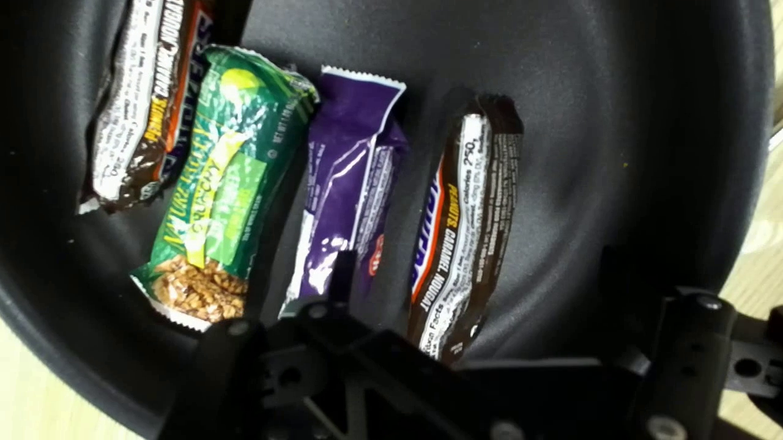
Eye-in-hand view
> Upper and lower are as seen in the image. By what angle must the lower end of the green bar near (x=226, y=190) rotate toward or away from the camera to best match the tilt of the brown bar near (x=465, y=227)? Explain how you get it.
Ends: lower (x=174, y=326); upper (x=275, y=60)
Axis, upper to lower (right, down, forward): x=-0.45, y=0.81, z=0.38
Other ends: lower (x=435, y=361); upper (x=496, y=93)
Other axis, upper to lower: x=-0.13, y=0.90, z=0.42
Result: turn it toward the camera by 5°
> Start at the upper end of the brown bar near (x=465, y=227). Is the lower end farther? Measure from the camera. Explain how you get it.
Ends: lower (x=435, y=361); upper (x=496, y=93)
Axis, upper to lower (right, down, forward): x=-0.13, y=0.90, z=0.42
Result: yes
